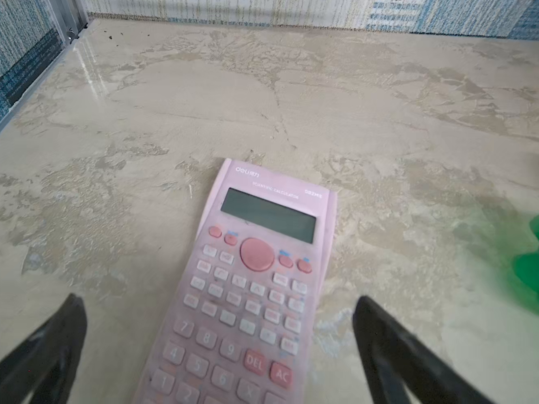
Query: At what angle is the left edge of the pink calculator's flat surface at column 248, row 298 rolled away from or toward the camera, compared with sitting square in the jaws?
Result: 0°
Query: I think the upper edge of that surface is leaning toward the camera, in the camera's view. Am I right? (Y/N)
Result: N
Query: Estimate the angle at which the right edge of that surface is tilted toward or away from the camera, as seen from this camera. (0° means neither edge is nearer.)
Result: away from the camera by 6°
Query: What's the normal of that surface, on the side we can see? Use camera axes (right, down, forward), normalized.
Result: x=0.16, y=-0.48, z=-0.86
